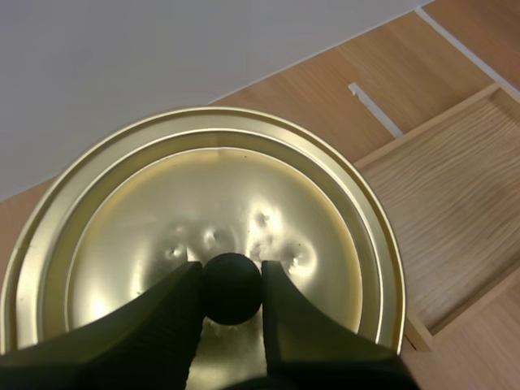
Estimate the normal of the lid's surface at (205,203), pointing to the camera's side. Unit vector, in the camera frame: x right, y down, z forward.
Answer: x=0.12, y=-0.22, z=-0.97
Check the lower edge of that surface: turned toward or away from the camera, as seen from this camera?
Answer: toward
